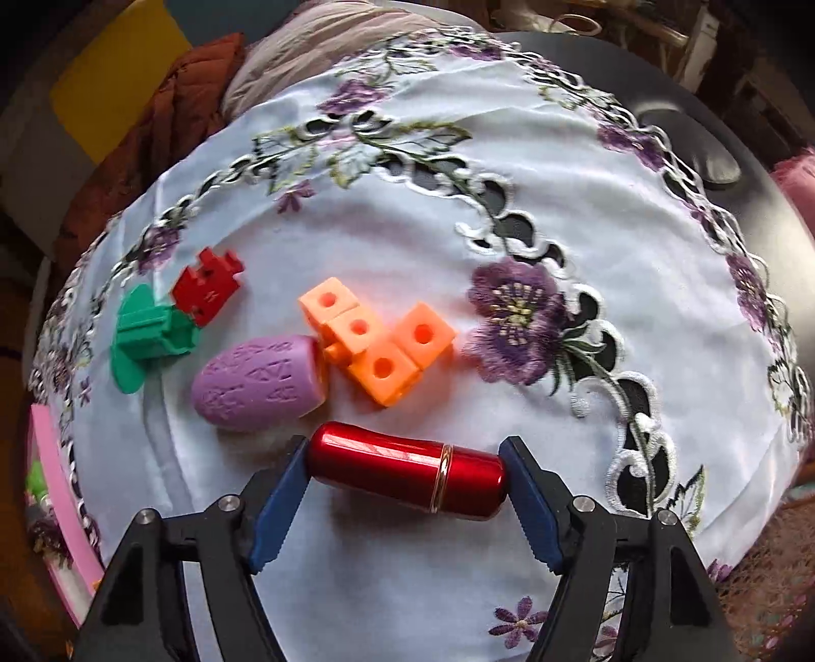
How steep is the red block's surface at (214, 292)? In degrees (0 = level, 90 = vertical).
86°
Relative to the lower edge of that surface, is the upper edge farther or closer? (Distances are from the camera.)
closer
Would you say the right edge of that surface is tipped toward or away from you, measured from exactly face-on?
away
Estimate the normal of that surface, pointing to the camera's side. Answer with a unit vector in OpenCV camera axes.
x=0.69, y=0.62, z=-0.38
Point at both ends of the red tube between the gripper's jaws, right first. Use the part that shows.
(506, 493) and (310, 441)
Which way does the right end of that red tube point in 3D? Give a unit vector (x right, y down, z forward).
x=0.96, y=0.20, z=-0.18
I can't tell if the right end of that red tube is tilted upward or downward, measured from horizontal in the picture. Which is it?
down
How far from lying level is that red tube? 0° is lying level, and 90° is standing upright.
2°
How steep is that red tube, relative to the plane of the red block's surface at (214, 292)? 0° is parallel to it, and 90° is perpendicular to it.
59°
